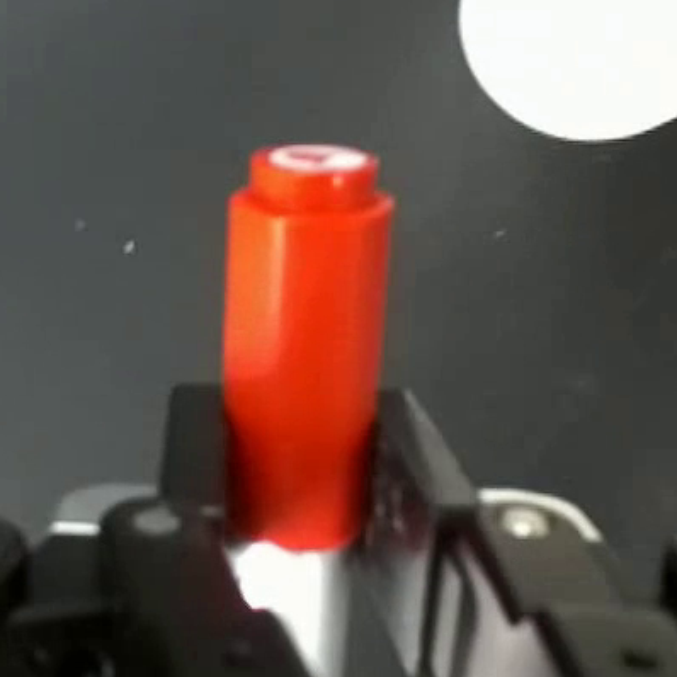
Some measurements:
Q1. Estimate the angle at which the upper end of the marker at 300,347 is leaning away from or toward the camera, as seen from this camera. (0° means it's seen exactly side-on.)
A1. 17° toward

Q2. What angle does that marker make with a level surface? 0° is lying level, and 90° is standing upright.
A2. 23°

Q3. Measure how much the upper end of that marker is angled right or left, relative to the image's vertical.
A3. 1° right

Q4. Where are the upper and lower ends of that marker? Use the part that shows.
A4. 305,145 and 295,550

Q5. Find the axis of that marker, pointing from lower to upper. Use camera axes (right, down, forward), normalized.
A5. (0.03, -0.96, -0.27)

